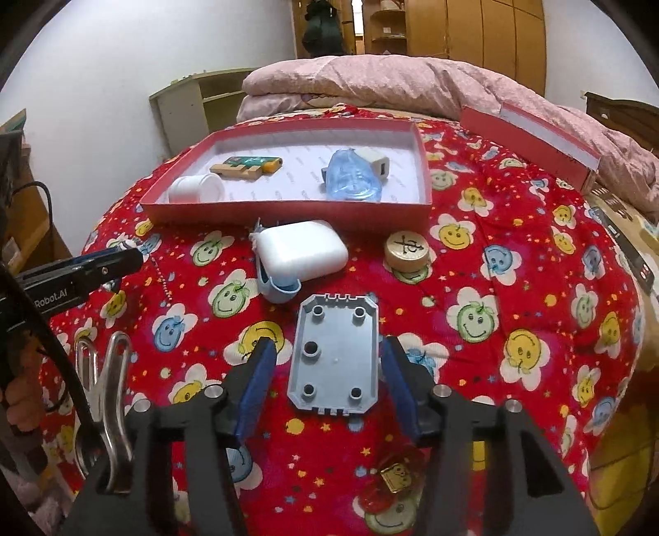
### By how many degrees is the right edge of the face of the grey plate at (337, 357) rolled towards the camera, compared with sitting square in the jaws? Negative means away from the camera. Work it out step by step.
Normal (right, down, forward): (-0.07, -0.60, -0.80)
Line between the fingertips: (1.00, 0.00, 0.00)
Result: 4

